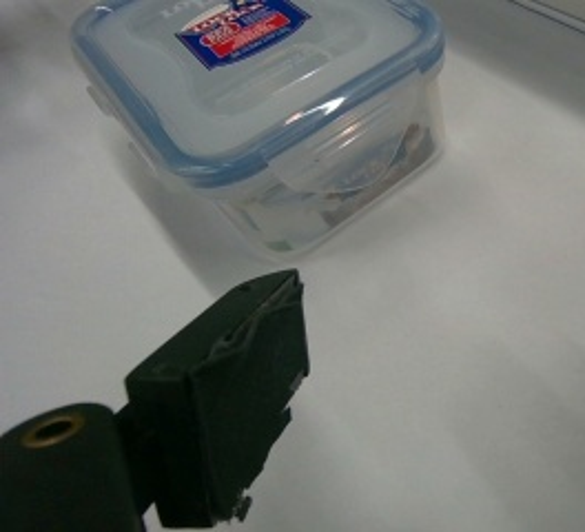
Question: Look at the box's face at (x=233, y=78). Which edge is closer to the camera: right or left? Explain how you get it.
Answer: Normal (right, down, forward): [-0.38, -0.50, -0.78]
Result: Right

